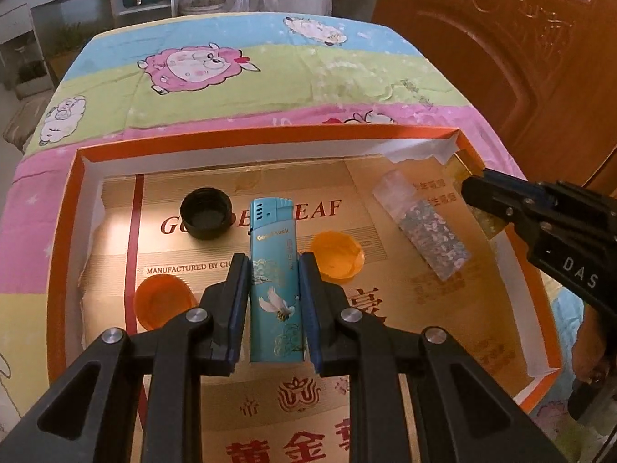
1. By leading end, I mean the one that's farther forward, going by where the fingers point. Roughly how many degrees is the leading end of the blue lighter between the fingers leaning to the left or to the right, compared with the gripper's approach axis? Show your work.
Ends: upper 273,197; lower 275,362
Axis, lower to upper (right, down, forward): x=-0.08, y=-0.87, z=0.49
Fingers: x=-0.12, y=-0.41, z=0.91
Result: 1° left
